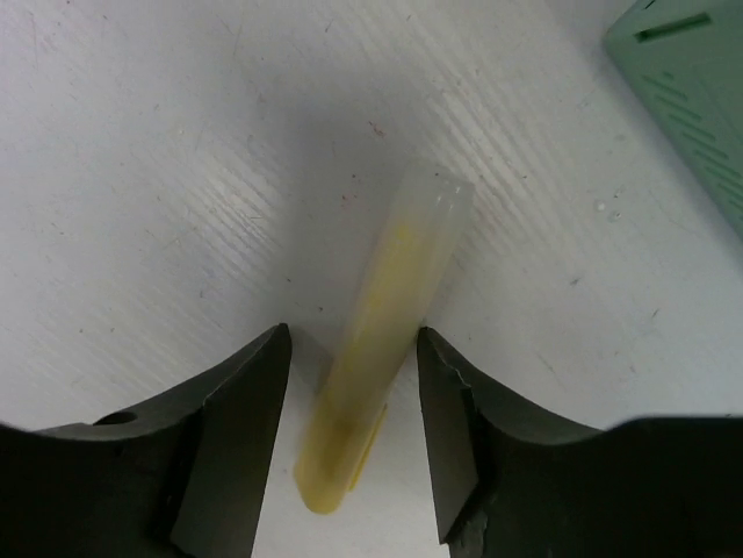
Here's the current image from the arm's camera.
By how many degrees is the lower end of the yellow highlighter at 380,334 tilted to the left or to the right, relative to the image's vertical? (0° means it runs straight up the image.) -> 22 degrees left.
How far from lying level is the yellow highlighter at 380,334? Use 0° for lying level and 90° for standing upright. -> 6 degrees.
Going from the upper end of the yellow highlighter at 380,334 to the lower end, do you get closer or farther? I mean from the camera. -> Farther.
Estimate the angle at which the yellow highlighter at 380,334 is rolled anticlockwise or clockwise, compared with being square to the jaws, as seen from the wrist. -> 24 degrees clockwise.
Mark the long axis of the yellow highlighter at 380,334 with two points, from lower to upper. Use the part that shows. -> 309,509 and 446,170
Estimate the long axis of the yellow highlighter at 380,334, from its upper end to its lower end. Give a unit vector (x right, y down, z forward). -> x=-0.35, y=0.91, z=0.23
